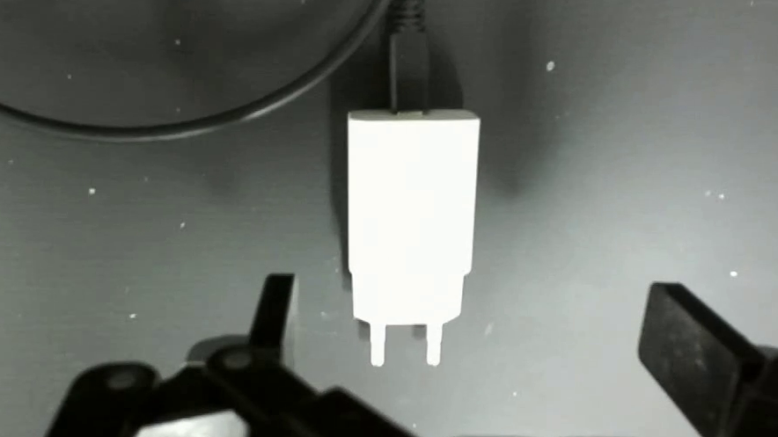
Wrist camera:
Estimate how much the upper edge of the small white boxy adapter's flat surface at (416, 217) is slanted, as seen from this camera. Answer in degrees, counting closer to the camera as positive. 20
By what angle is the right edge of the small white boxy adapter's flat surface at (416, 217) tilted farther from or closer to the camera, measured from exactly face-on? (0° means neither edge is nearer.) 7° farther
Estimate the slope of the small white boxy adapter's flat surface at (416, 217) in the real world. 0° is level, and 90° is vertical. 2°
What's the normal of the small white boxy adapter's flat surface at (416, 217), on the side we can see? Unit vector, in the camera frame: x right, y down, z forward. x=0.07, y=0.33, z=-0.94
